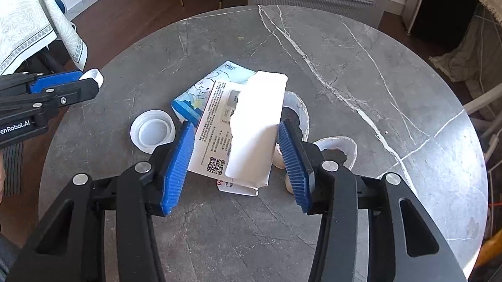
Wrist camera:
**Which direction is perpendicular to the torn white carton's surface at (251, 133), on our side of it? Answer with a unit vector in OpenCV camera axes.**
[0.04, -0.37, -0.93]

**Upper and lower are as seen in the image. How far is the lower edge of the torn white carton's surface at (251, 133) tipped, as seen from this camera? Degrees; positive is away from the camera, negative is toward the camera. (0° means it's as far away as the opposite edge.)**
-24

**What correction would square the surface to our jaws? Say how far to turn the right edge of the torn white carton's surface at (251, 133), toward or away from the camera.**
turn it 1° away from the camera

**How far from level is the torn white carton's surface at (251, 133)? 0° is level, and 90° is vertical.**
6°

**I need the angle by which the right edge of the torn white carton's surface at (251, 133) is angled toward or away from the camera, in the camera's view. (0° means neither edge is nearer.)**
3° away

